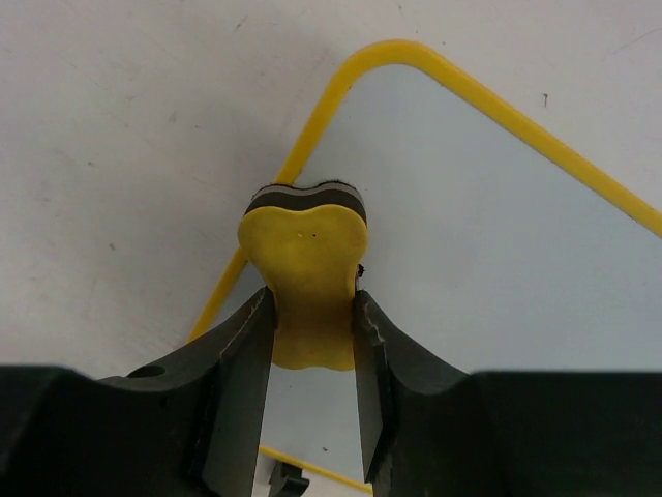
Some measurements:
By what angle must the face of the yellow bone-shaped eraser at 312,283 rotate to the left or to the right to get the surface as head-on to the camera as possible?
Turn it 4 degrees right
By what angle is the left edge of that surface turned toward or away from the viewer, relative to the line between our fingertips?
1 degree away
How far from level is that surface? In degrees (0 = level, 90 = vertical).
34 degrees
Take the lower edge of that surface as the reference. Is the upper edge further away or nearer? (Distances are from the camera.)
Nearer
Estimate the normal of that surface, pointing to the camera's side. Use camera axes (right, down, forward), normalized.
(-0.02, 0.51, -0.86)
